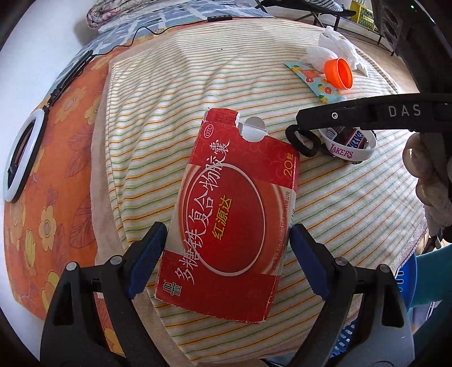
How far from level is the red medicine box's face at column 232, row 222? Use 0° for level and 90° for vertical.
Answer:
4 degrees
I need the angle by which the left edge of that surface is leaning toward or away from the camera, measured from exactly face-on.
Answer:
3 degrees toward
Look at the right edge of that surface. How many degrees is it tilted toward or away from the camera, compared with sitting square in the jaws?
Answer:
1 degree away
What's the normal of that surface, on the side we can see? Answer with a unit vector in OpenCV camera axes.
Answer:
x=0.02, y=-0.28, z=-0.96
